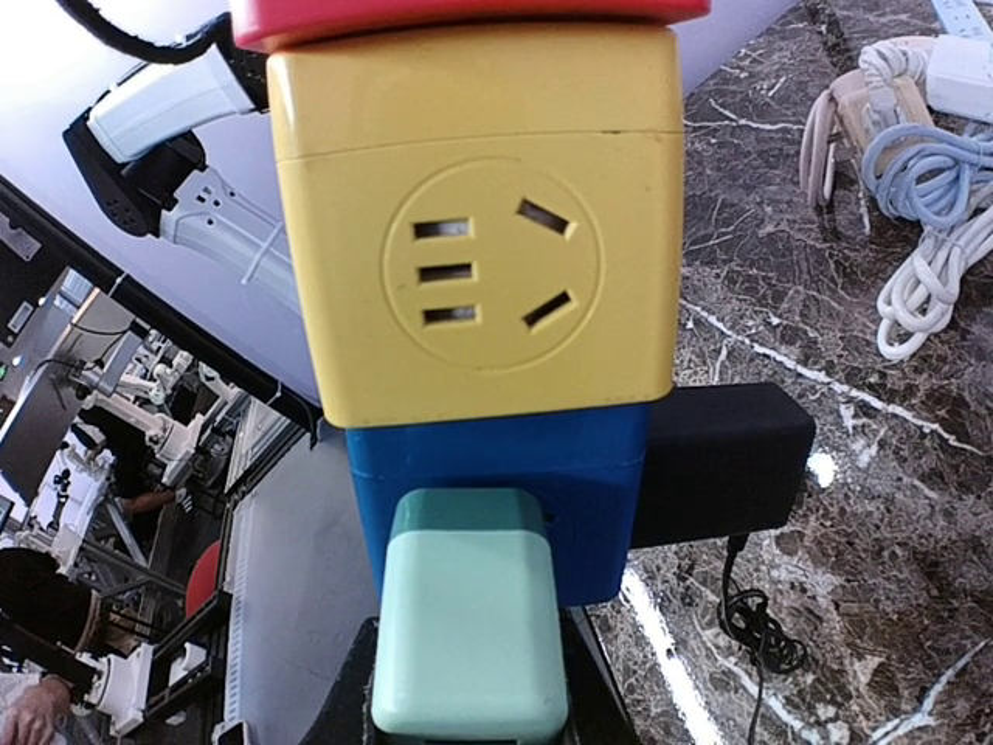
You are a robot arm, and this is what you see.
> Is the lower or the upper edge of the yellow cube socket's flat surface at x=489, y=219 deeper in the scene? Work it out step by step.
Normal (right, down, forward): [0.07, 0.47, -0.88]
Result: Lower.
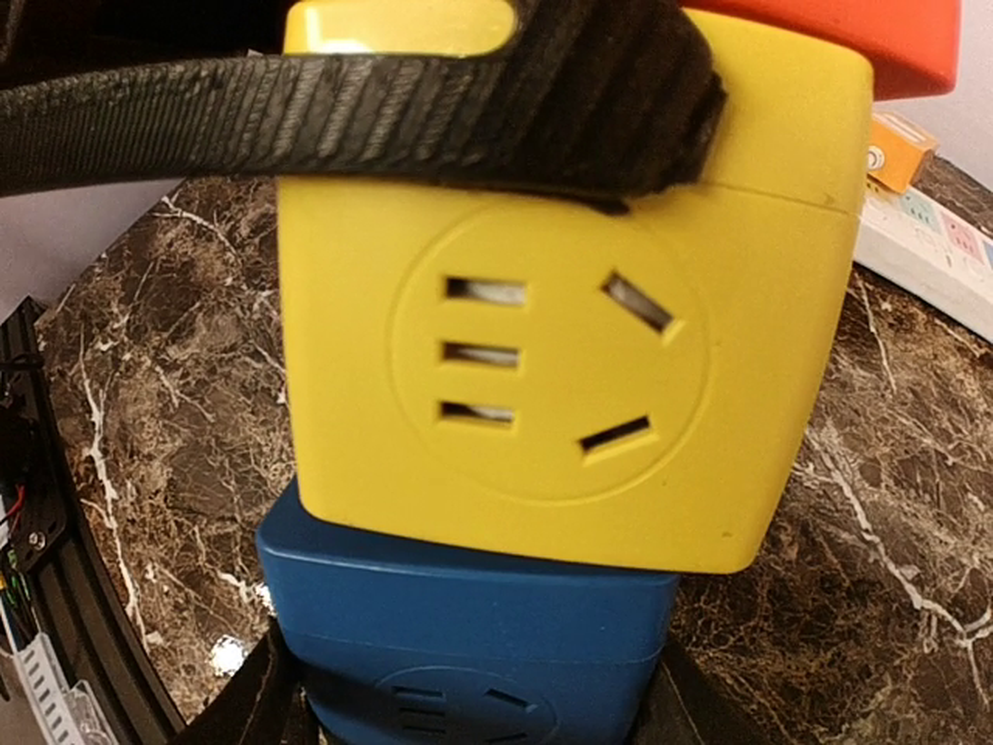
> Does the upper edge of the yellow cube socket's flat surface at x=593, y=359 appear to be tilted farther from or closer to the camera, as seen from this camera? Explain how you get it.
Normal (right, down, forward): [-0.11, 0.38, -0.92]
Result: Closer.
